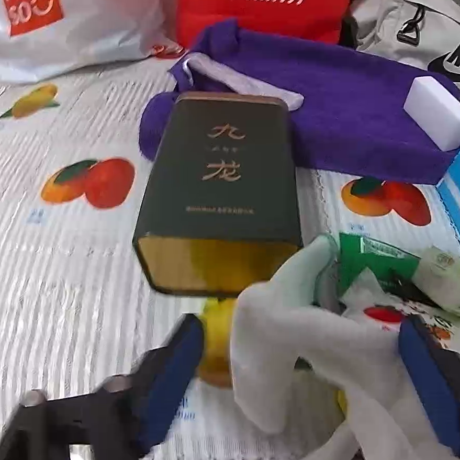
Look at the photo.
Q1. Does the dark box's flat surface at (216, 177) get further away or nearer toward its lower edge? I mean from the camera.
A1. nearer

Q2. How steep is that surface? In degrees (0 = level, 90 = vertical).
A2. 1 degree

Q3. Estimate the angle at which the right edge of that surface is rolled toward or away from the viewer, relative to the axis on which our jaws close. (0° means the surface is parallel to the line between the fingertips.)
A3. 11 degrees away from the viewer

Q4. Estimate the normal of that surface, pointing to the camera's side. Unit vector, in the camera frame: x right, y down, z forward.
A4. (0.02, -0.58, -0.82)

